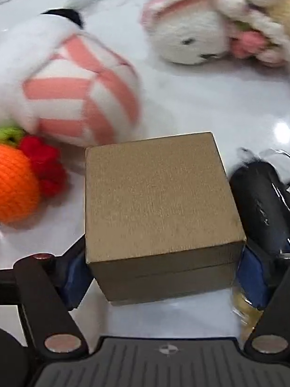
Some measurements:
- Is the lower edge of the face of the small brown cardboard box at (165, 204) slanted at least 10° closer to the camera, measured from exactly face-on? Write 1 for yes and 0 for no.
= 1
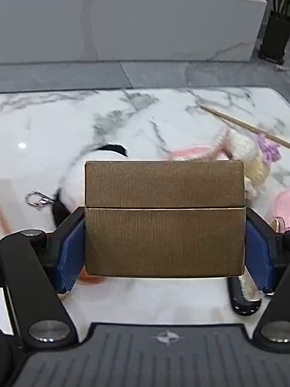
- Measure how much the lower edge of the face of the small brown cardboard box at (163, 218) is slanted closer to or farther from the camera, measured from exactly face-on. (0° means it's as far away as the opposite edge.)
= Farther from the camera by 3°.
